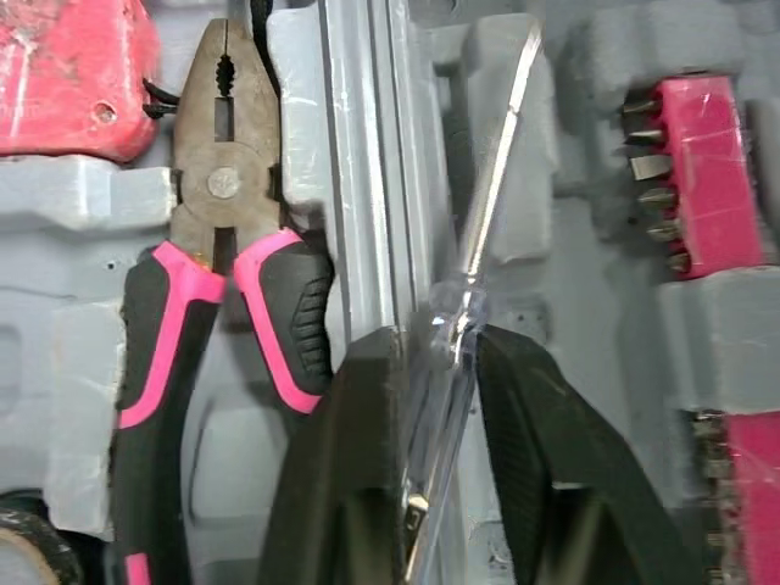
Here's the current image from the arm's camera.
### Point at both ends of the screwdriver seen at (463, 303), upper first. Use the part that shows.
(531, 21) and (397, 580)

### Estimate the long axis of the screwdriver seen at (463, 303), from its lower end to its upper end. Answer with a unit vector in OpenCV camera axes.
x=0.25, y=-0.96, z=0.14

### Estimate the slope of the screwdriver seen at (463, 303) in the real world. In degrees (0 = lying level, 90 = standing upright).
2 deg

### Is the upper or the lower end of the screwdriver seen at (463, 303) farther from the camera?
the upper end

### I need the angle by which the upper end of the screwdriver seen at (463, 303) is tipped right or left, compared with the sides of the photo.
right by 13 deg

